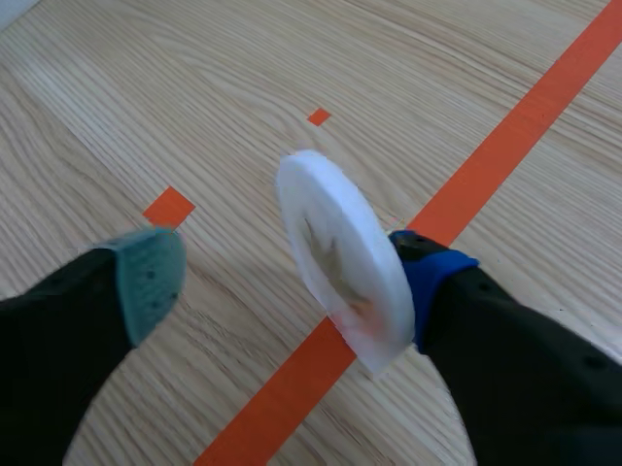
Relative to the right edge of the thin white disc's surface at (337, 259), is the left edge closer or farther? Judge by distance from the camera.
Farther
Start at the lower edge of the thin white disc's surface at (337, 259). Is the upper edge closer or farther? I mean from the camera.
Closer
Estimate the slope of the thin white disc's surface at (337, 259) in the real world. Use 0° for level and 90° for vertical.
80°
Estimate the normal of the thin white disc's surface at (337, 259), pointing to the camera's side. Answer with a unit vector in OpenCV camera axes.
(-0.82, 0.47, -0.32)
